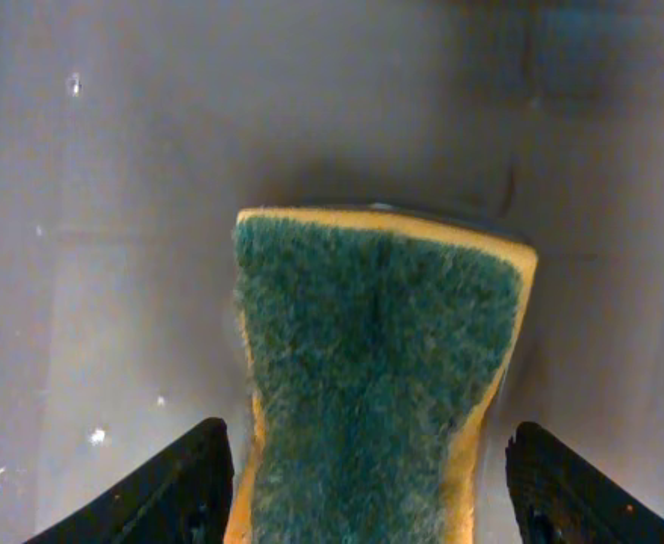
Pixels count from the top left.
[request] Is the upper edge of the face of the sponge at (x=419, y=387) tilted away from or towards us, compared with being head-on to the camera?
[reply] towards us
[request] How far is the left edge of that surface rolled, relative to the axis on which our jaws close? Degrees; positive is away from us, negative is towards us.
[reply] 3
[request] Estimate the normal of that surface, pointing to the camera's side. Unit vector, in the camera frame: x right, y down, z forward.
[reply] (-0.13, 0.09, -0.99)
